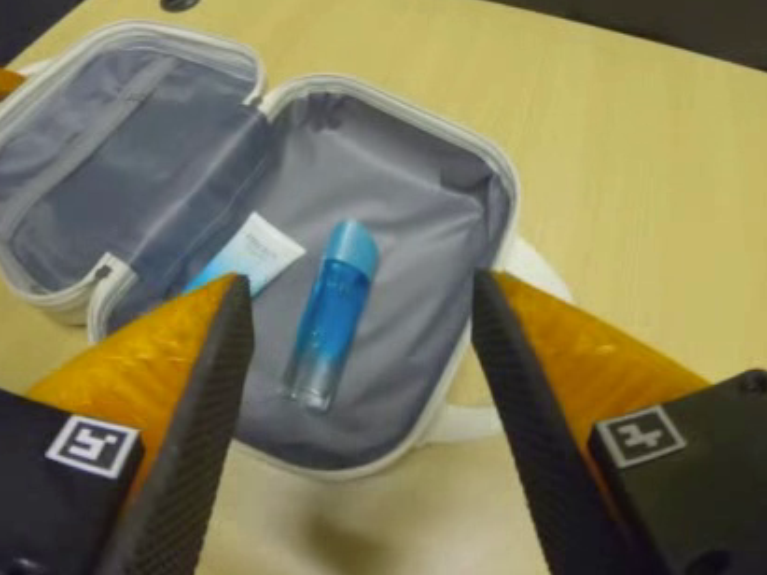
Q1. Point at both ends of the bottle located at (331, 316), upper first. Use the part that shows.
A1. (360, 222) and (301, 408)

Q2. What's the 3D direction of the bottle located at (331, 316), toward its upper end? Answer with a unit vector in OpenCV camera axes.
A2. (0.23, -0.96, 0.17)

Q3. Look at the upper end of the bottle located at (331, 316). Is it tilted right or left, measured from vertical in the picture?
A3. Right.

